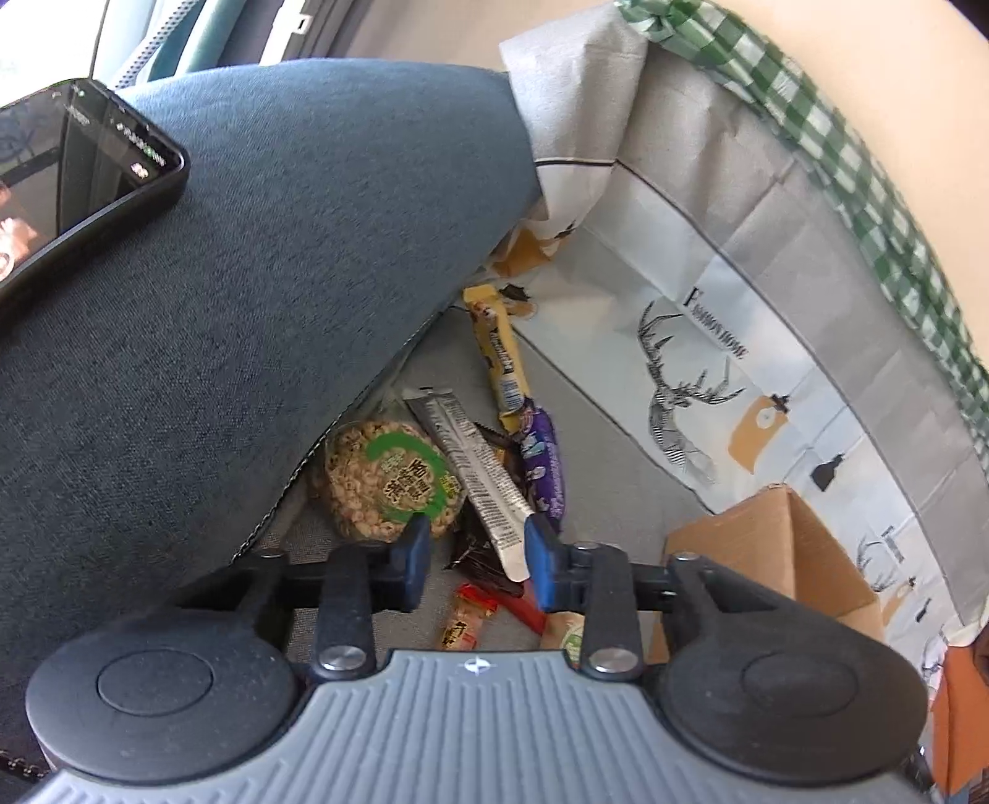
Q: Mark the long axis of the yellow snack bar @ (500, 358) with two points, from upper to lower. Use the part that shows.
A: (481, 284) and (519, 432)
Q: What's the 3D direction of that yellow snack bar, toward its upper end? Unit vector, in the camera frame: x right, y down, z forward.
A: x=-0.25, y=-0.97, z=-0.03
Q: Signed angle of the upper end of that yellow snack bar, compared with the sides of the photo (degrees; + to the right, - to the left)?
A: -15
